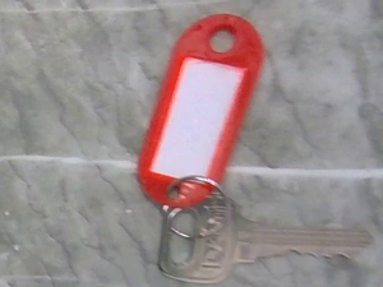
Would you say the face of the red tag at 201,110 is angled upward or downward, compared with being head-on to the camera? up
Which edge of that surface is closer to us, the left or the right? left
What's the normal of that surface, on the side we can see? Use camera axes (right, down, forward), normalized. x=0.16, y=-0.11, z=-0.98
